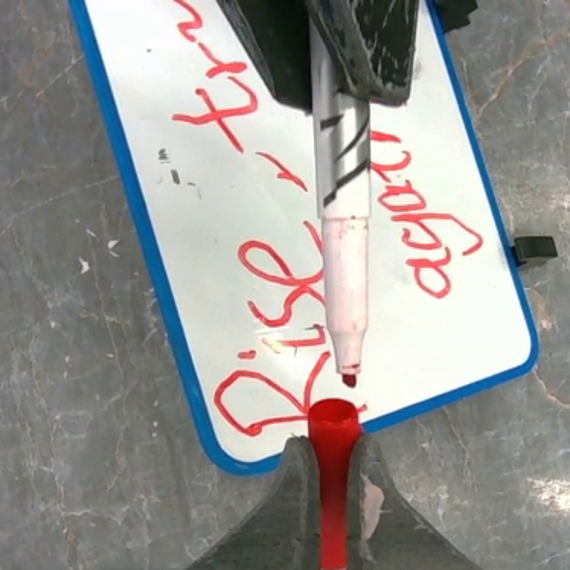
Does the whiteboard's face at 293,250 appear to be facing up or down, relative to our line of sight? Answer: Up
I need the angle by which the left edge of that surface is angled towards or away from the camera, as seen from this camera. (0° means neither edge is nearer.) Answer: 29 degrees towards
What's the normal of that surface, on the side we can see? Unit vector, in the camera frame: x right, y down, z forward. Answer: [0.45, -0.28, -0.85]
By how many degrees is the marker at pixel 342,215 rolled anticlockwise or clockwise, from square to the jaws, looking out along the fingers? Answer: 2 degrees anticlockwise
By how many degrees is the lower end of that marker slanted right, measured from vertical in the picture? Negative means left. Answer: 2
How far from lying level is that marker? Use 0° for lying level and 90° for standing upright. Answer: 14 degrees
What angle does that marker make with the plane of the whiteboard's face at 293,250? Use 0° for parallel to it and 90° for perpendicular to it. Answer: 22 degrees
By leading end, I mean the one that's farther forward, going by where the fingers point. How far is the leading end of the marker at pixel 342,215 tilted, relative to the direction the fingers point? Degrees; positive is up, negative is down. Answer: 55
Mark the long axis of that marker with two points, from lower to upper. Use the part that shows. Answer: 349,386 and 334,25
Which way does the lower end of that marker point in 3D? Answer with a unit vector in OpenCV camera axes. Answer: [0.06, 0.99, 0.14]
